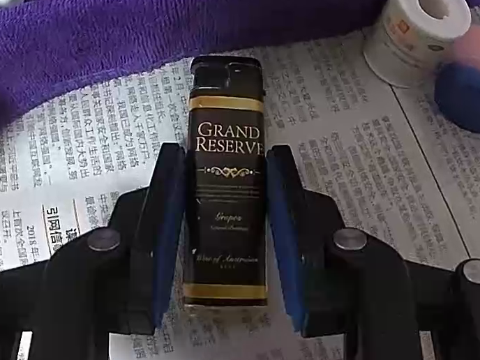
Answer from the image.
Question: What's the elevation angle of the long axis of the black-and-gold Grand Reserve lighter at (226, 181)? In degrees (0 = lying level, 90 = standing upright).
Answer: 1 degree.

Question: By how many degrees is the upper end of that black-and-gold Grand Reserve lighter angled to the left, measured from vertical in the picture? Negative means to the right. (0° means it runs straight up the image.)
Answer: 0

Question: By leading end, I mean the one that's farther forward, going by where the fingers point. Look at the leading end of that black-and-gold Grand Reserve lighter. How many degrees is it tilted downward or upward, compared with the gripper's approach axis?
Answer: Upward by 45 degrees.

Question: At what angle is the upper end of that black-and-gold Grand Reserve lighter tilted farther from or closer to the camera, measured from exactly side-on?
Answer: Farther from the camera by 14 degrees.

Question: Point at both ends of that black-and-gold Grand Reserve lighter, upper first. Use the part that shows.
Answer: (225, 56) and (226, 306)

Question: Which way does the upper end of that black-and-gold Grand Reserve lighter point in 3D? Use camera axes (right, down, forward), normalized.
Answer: (-0.02, -0.98, 0.22)

